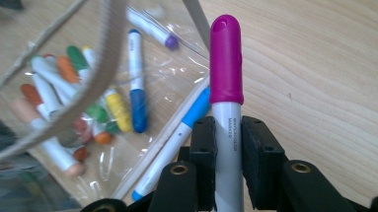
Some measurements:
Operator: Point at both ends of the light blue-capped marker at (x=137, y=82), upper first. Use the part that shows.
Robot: (x=133, y=29) and (x=140, y=132)
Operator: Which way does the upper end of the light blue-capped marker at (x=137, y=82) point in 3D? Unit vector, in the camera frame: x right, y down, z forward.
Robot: x=-0.14, y=-0.90, z=0.41
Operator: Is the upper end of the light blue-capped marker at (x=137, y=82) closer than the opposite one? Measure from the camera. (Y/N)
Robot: N
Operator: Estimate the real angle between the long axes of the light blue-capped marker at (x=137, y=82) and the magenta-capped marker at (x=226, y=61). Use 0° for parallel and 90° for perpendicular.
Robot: 16 deg.
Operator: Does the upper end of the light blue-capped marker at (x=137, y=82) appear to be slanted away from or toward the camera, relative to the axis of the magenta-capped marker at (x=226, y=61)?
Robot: Away from the camera.
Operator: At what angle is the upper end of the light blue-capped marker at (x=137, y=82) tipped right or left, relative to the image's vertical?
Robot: 4 deg left.
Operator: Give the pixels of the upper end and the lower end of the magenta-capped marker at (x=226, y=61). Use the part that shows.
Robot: (x=225, y=15) and (x=227, y=104)
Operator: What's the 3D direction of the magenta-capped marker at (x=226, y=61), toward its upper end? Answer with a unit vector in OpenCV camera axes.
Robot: x=0.01, y=-0.98, z=0.20
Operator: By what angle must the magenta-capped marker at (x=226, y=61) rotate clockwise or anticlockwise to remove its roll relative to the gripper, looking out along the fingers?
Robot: Turn it 1 deg clockwise.
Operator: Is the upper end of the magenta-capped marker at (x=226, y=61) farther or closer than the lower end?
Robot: Farther.
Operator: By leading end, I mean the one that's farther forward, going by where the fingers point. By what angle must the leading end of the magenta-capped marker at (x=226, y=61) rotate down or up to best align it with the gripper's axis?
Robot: Turn it 64 deg down.
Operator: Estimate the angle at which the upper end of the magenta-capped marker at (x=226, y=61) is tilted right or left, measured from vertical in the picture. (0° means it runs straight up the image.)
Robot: 1 deg left.
